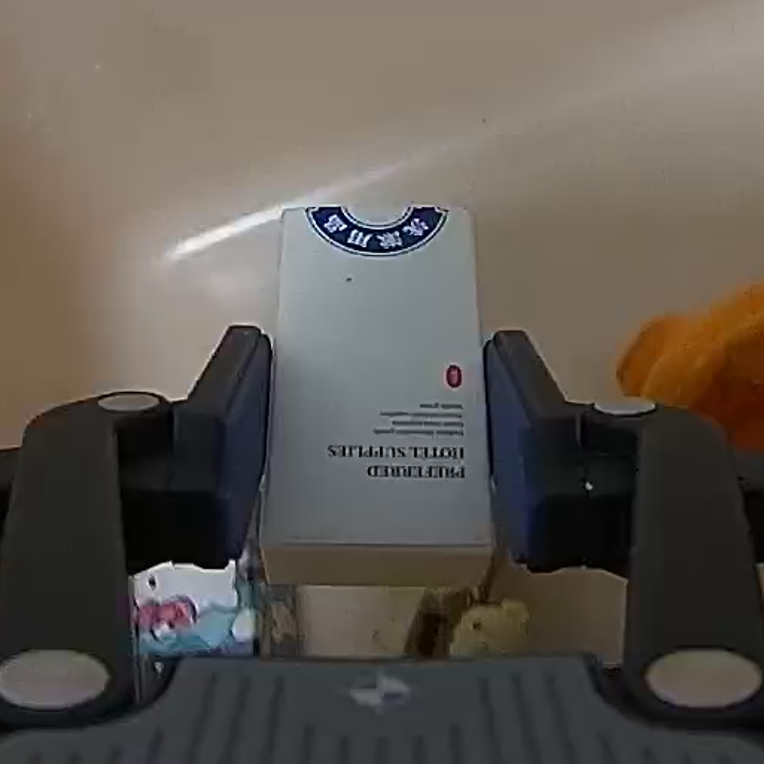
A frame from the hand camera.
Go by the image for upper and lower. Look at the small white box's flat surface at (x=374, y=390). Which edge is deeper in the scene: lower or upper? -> Upper.
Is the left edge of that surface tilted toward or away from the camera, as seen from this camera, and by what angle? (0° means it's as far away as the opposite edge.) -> Away by 1°.
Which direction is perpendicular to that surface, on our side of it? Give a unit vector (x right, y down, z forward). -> x=-0.02, y=-0.53, z=-0.85
